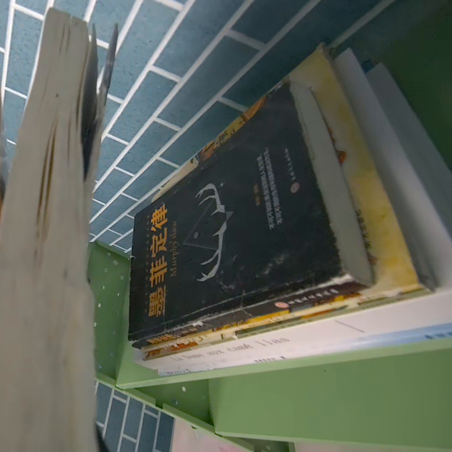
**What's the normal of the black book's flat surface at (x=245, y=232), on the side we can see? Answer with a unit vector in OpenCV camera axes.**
x=-0.75, y=-0.34, z=-0.57

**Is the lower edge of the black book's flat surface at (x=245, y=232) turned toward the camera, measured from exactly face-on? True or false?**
true

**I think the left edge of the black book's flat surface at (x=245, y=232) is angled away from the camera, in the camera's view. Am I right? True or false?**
true

